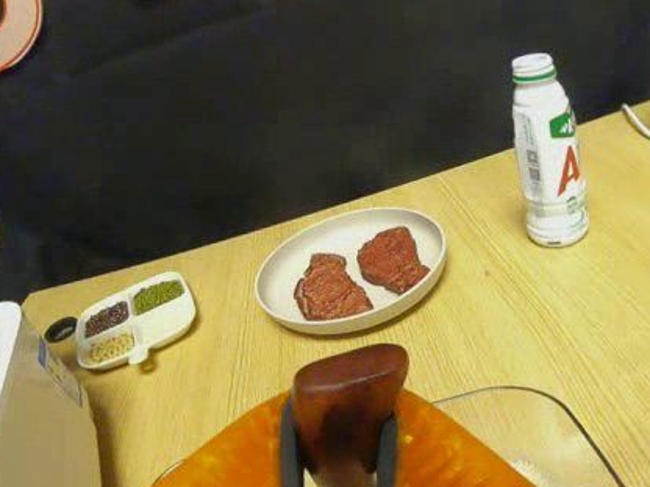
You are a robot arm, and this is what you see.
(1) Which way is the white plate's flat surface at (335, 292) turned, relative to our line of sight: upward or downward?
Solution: Upward.
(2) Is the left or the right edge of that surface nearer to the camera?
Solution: The right edge.
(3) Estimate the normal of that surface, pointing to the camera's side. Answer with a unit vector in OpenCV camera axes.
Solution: x=-0.32, y=-0.81, z=-0.50
